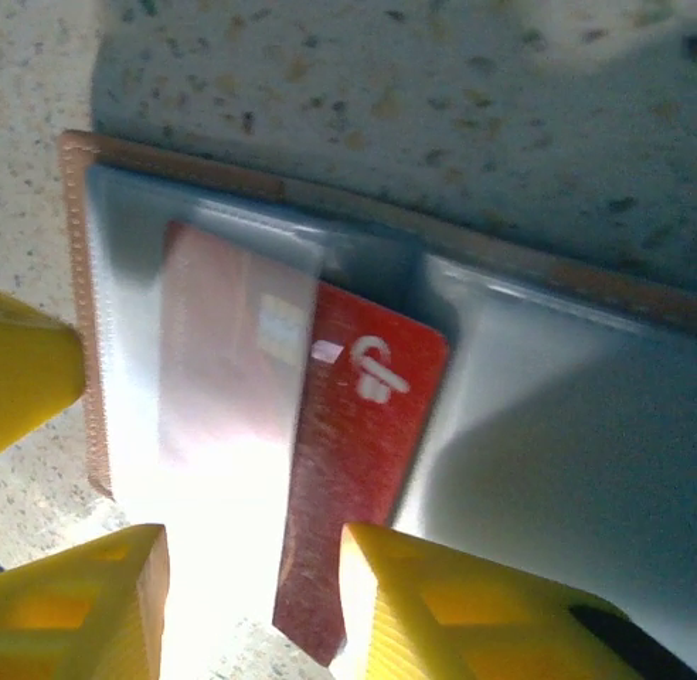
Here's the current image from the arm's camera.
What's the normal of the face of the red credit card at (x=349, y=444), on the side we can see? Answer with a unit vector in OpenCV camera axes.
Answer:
(-0.43, 0.40, -0.81)
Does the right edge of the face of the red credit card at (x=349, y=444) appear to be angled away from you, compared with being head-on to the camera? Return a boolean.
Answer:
False
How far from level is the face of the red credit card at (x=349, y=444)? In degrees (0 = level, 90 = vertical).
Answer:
4°.
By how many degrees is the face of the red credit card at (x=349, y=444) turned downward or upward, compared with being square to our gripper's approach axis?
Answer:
Down by 3°.
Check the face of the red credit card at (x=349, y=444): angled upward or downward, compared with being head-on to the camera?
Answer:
Down.
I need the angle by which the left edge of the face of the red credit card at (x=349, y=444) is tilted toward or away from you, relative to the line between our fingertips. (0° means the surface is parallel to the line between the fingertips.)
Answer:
Away by 35°.
